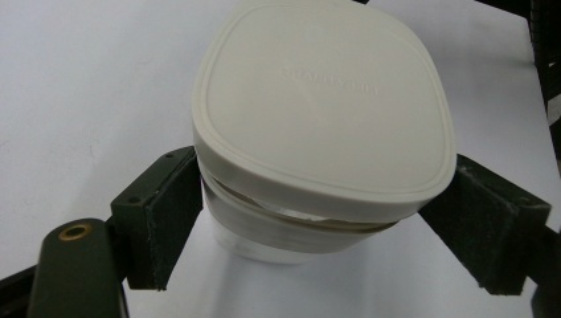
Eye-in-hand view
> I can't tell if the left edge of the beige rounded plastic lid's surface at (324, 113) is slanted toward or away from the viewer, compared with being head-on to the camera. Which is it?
toward the viewer
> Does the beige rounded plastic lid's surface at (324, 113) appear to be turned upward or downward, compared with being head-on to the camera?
upward
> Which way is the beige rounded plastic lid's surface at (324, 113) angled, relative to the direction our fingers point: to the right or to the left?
to the right
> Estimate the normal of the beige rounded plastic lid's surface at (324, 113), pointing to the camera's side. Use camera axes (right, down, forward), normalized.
x=0.16, y=-0.45, z=-0.88
